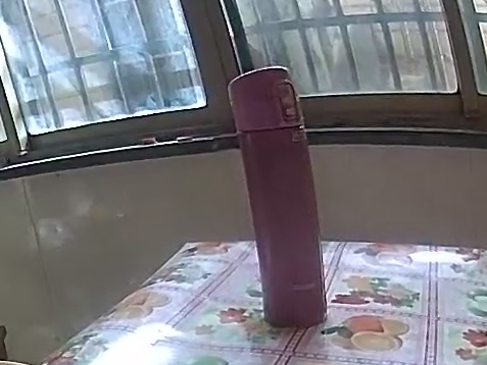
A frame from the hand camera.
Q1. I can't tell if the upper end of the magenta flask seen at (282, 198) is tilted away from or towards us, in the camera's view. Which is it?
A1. towards

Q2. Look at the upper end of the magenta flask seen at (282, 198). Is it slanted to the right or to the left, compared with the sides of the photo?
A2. left

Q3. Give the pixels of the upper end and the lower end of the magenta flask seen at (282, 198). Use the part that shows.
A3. (256, 69) and (296, 328)

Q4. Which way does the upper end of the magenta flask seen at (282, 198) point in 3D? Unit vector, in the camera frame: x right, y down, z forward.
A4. [-0.14, -0.98, -0.14]

